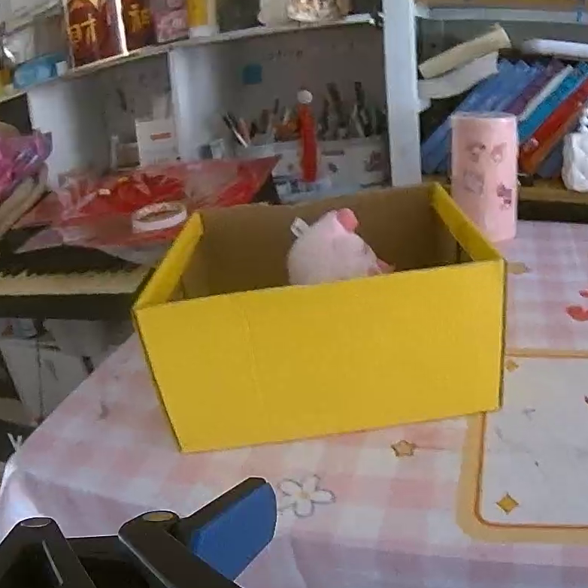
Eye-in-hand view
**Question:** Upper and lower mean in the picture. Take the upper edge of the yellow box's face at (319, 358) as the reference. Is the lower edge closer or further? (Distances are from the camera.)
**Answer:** Further

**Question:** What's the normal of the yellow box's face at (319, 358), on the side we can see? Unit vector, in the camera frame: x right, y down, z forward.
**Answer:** (-0.01, 0.42, -0.91)

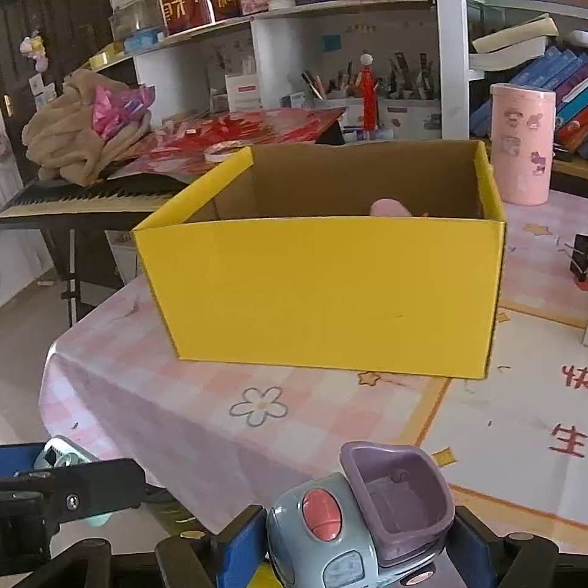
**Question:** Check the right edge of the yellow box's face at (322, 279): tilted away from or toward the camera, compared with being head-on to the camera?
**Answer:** Toward

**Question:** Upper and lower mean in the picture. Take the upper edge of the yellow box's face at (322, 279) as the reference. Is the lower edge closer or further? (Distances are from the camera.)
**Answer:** Further

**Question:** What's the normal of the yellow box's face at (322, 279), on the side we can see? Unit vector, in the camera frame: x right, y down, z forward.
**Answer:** (-0.30, 0.52, -0.80)

